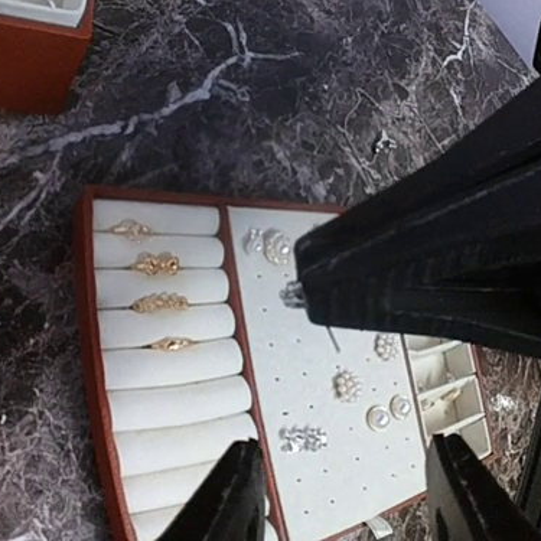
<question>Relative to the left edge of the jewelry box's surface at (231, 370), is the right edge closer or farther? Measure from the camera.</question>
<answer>Farther.</answer>
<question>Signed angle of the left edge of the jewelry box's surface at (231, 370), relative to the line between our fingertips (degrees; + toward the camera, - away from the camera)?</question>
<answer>39</answer>
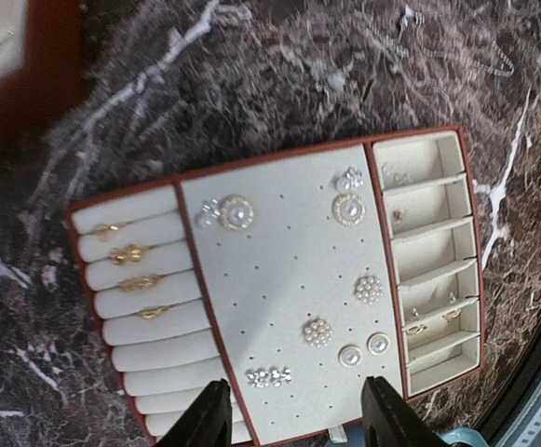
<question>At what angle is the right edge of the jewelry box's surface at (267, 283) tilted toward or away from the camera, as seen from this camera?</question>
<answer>Away from the camera by 4°.</answer>
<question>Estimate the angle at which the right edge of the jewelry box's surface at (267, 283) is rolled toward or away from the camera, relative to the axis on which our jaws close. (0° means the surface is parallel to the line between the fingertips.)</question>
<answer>Away from the camera by 9°.</answer>
